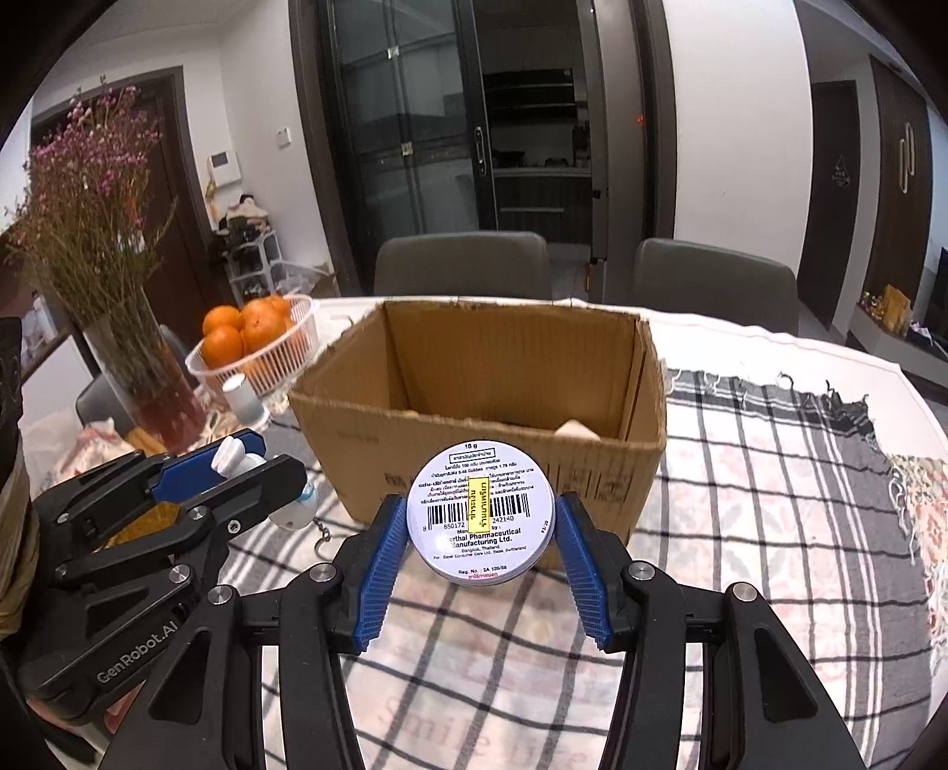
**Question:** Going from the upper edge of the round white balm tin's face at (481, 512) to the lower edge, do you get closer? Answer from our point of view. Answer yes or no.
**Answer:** yes

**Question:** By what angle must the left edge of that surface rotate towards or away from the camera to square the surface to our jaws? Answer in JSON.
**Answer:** {"turn": "towards", "degrees": 9}

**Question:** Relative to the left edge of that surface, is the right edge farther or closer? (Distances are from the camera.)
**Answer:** closer

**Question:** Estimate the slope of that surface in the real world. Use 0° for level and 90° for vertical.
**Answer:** 17 degrees

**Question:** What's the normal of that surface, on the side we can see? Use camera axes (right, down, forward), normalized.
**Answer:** [-0.17, -0.57, -0.80]

